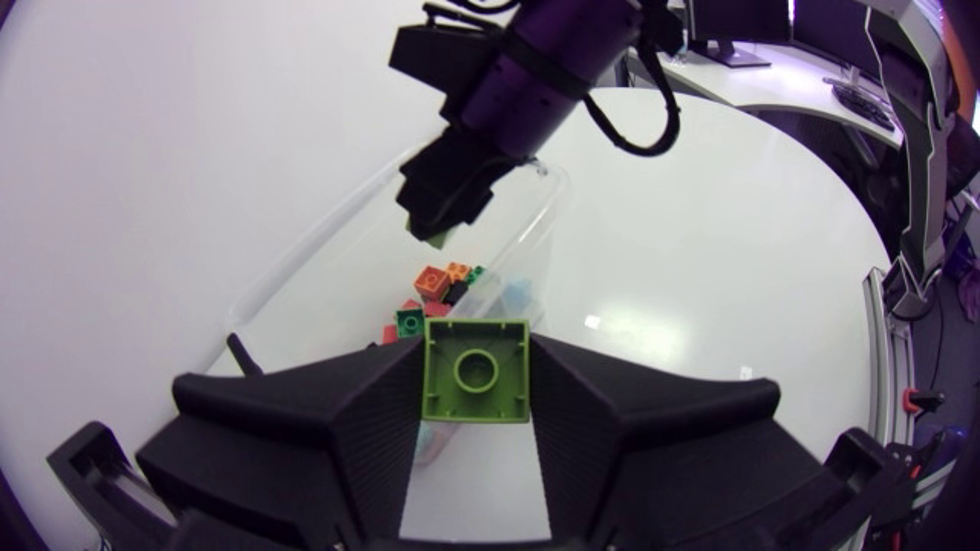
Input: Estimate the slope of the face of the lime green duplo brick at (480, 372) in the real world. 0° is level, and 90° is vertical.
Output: 22 deg
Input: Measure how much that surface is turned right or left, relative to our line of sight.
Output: 1 deg left
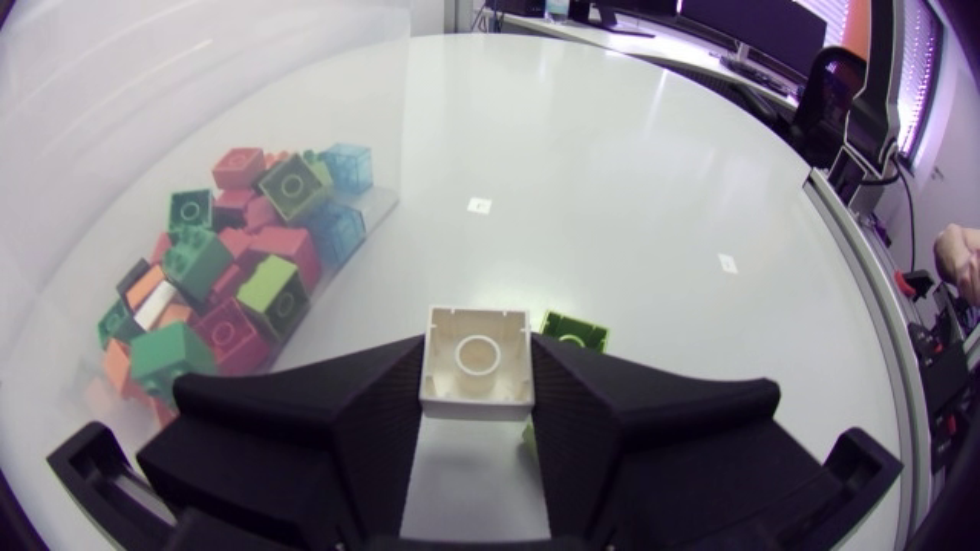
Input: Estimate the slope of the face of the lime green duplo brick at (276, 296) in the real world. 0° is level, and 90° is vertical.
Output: 85 deg
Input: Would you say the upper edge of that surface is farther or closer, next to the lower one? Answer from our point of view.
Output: closer
